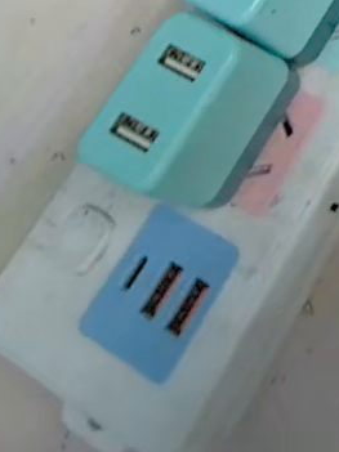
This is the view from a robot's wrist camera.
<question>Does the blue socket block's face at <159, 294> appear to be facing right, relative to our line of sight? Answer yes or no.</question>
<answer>No.</answer>
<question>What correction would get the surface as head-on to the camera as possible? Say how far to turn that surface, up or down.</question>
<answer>Turn it down by 8 degrees.</answer>
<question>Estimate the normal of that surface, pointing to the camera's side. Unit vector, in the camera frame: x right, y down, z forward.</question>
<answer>(-0.53, -0.17, -0.83)</answer>
